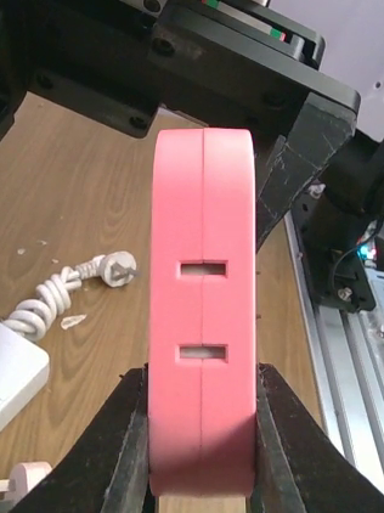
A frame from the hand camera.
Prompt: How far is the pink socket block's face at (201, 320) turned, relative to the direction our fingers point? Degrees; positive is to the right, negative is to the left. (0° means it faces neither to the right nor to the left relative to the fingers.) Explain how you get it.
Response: Normal (right, down, forward): (-0.01, -0.04, -1.00)
Fingers: (0.02, -0.49, 0.87)
Result: 1

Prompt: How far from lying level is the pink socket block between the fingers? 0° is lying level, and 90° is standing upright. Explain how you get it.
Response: Ends: upper (206, 129); lower (197, 496)
Axis, lower to upper (right, down, forward): (0.02, -1.00, 0.04)
Up: (0.24, -0.72, -0.65)
Result: 44°

